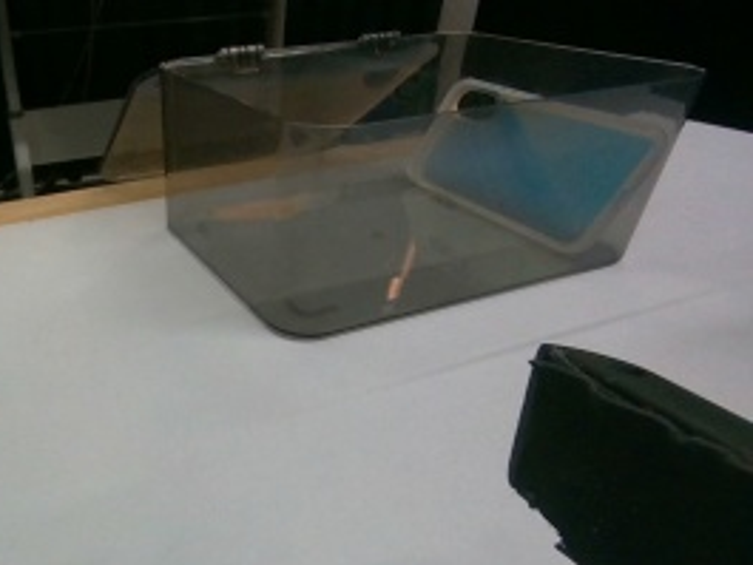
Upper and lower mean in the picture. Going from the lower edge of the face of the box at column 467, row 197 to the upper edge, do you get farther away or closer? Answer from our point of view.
closer

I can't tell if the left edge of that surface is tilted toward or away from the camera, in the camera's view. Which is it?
toward

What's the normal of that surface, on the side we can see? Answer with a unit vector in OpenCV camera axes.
(0.59, 0.47, -0.66)

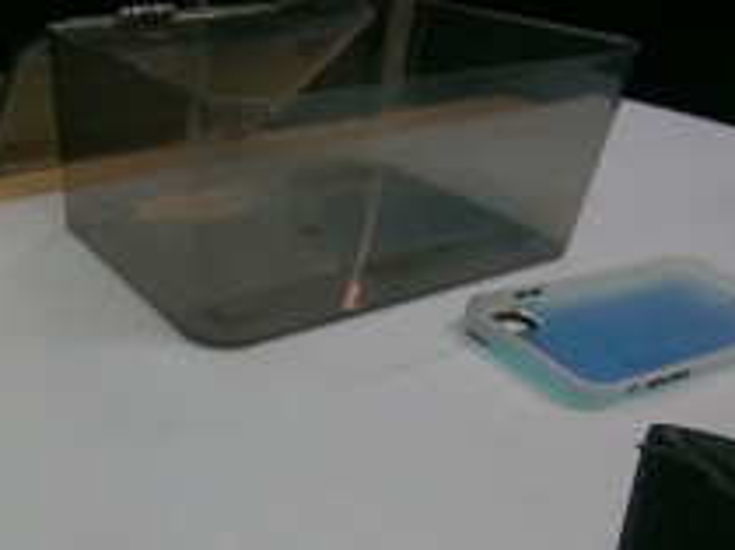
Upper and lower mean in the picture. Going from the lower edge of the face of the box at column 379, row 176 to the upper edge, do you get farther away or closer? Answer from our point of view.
closer

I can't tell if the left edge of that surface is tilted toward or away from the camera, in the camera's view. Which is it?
toward

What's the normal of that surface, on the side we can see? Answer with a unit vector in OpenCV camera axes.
(0.63, 0.43, -0.64)

